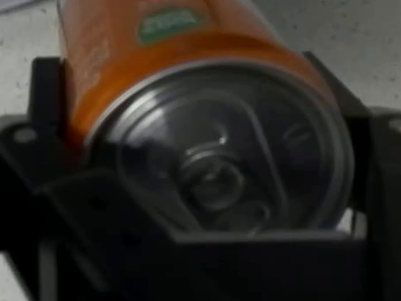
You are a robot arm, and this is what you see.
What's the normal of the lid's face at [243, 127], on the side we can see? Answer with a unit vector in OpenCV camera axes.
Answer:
x=0.21, y=0.44, z=-0.87
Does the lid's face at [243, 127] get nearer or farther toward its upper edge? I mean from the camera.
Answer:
Nearer.
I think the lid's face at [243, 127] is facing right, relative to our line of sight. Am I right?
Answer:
Yes.
